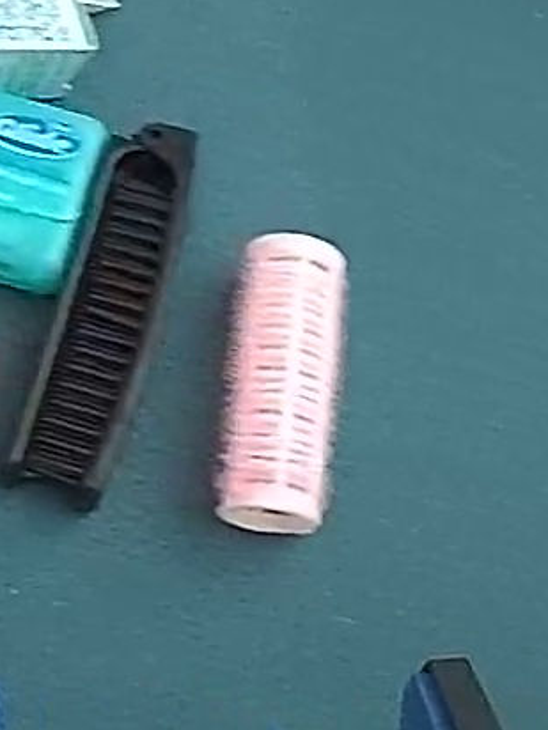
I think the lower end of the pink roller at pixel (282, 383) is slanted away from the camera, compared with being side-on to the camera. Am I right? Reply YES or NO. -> NO
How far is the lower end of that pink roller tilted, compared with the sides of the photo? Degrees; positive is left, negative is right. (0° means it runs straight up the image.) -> 4
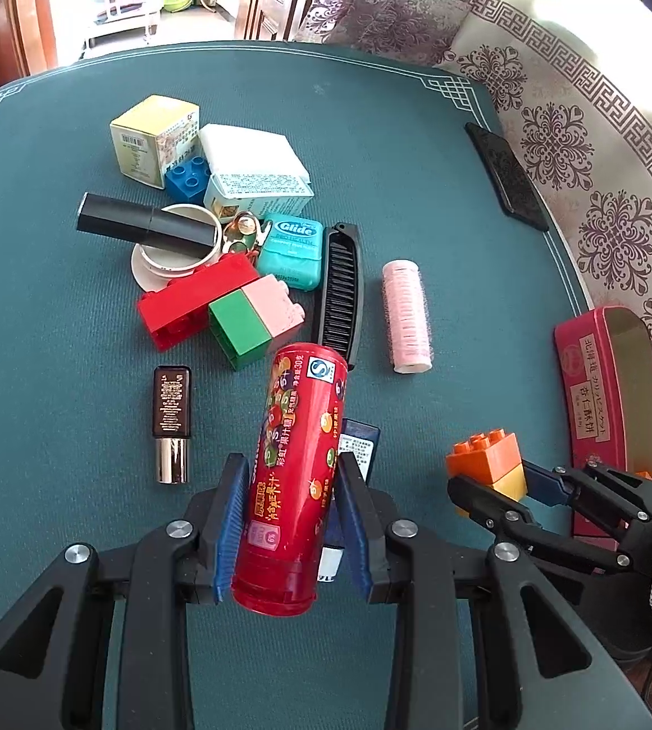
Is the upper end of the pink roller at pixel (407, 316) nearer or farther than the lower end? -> Farther
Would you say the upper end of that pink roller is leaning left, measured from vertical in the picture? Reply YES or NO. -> YES
